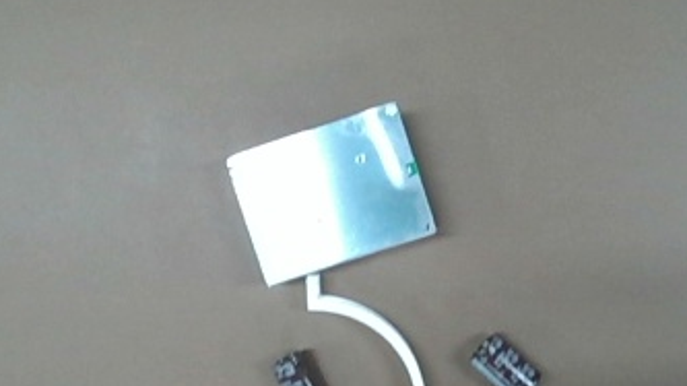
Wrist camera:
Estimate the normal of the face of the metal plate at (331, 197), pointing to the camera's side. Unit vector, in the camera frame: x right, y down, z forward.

(-0.07, -0.02, -1.00)

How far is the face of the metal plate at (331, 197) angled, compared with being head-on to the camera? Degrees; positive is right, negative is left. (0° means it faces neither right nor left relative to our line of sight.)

-5

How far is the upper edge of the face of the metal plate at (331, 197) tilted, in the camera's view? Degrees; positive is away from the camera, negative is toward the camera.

1

